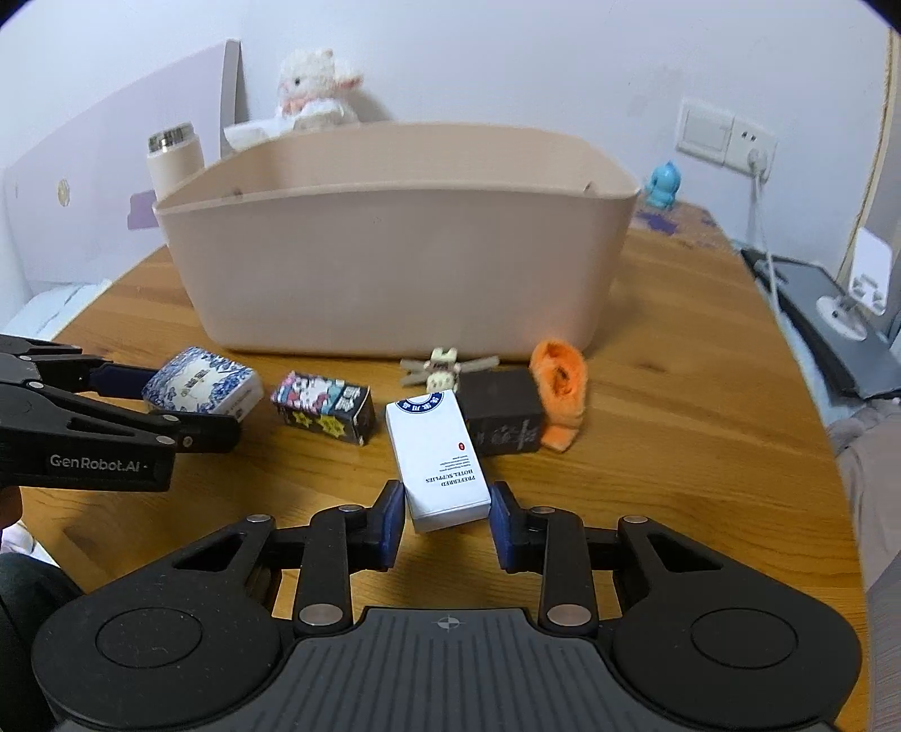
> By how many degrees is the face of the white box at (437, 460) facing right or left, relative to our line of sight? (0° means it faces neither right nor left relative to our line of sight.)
4 degrees left
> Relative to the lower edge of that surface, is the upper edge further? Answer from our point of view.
Yes
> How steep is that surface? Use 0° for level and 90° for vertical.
4 degrees
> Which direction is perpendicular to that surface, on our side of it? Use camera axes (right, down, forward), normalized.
x=-0.04, y=-0.71, z=-0.70
